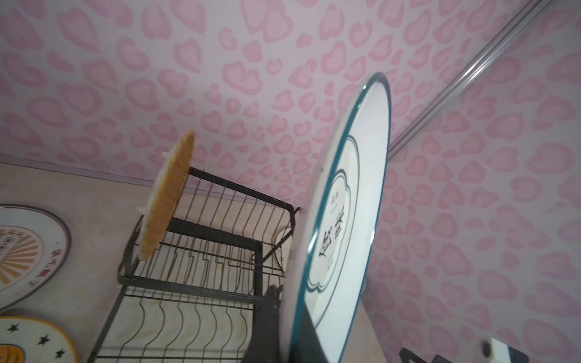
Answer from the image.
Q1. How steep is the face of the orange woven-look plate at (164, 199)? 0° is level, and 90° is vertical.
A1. 85°

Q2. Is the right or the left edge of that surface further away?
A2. Right

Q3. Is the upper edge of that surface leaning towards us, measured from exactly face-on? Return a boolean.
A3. True

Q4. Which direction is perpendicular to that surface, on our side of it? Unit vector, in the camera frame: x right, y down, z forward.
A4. x=0.90, y=0.33, z=0.28

